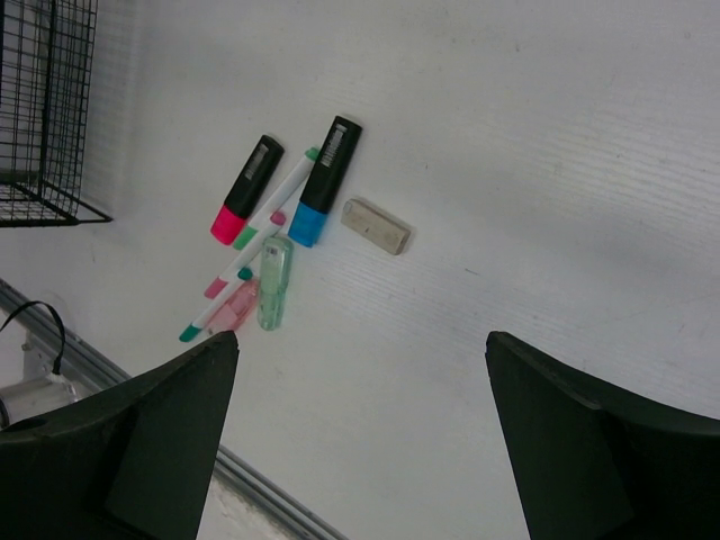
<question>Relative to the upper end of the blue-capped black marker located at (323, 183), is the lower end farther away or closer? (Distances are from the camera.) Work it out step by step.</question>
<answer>Ends: lower (299, 243); upper (348, 120)
Axis, upper to lower (right, down, forward): (-0.40, 0.86, 0.31)
Result: farther away</answer>
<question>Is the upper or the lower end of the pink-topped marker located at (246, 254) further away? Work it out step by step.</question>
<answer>Ends: upper (283, 213); lower (207, 297)
Axis, lower to upper (right, down, forward): (0.67, -0.59, -0.45)
Result: lower</answer>
